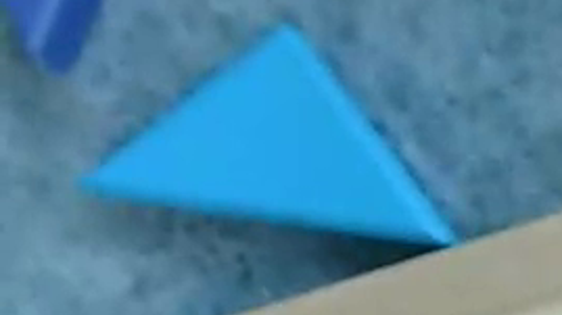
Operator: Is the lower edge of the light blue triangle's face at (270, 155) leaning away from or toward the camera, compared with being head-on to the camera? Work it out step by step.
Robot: Normal (right, down, forward): x=-0.36, y=-0.18, z=-0.92
Result: Toward
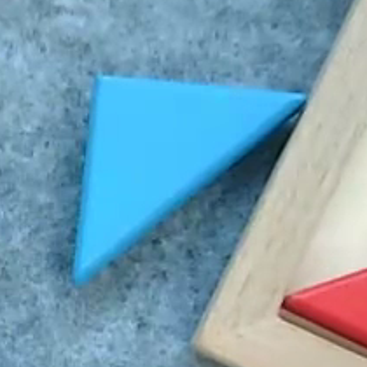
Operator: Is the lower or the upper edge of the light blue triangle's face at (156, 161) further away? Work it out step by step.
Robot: Normal (right, down, forward): x=0.07, y=-0.27, z=-0.96
Result: Upper
